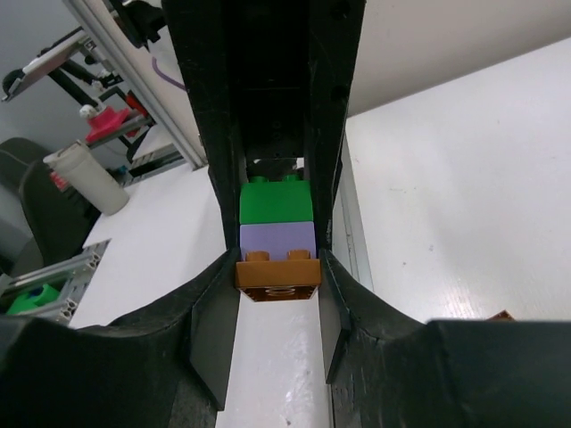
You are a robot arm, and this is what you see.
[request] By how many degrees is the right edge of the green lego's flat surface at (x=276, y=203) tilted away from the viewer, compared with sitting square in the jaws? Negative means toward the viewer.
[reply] 0
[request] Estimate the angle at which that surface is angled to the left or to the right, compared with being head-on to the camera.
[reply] 4° left
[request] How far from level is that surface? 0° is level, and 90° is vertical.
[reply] 31°
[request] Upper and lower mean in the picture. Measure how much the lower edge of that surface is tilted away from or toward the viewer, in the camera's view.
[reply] 26° toward
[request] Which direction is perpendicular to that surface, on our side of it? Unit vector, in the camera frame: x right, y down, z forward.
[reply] (-0.03, -0.41, -0.91)
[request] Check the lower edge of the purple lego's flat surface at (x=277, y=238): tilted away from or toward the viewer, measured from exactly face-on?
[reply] toward
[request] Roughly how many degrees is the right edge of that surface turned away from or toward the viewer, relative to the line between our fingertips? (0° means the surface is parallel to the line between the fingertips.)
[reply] 0°
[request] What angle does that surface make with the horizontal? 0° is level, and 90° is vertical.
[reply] 33°
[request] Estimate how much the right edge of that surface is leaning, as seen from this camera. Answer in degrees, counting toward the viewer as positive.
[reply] 3
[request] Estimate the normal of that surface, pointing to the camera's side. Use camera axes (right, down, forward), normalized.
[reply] (-0.03, -0.37, -0.93)
